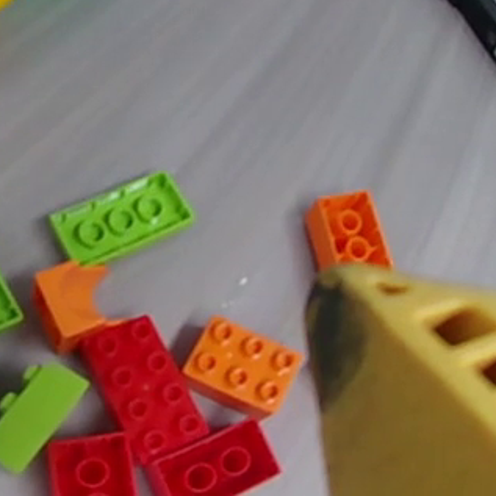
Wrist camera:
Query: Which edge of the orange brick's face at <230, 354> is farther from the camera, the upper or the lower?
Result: upper
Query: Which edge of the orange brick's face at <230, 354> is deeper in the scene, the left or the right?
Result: right
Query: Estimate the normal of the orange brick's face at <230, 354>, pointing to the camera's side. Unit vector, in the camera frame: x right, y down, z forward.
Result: [0.29, -0.42, -0.86]
